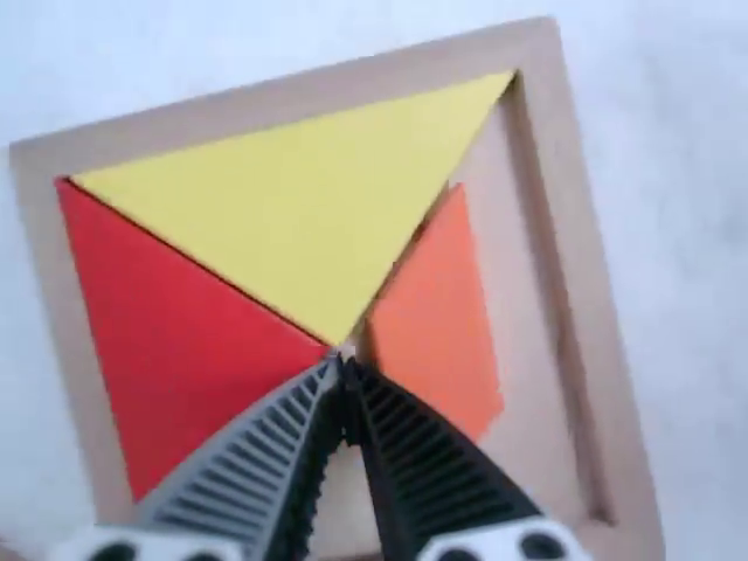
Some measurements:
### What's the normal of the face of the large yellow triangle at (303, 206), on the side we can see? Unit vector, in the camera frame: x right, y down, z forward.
(-0.03, 0.01, -1.00)

